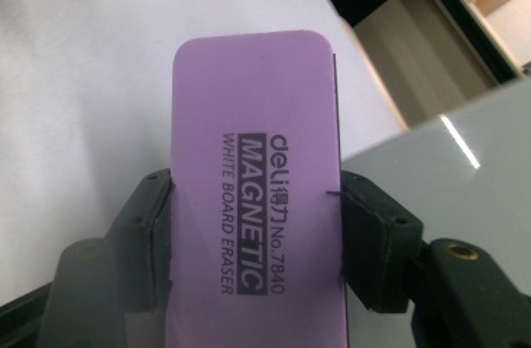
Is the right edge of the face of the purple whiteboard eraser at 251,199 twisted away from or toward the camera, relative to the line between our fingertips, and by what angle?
Toward the camera by 8 degrees.
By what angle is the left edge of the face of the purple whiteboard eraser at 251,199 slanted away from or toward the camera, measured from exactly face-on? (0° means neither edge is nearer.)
Away from the camera by 2 degrees.
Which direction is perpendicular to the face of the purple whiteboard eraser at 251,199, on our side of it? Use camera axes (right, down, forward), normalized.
[0.00, -0.13, -0.99]
